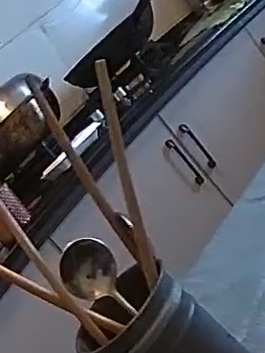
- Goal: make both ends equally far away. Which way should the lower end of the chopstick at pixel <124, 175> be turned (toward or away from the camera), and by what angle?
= Turn it 10° toward the camera
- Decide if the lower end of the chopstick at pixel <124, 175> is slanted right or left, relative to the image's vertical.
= Right
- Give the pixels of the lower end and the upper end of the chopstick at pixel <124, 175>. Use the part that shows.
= <156, 290> and <101, 59>
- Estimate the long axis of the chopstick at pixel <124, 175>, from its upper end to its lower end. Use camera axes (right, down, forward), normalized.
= [0.23, 0.96, 0.16]
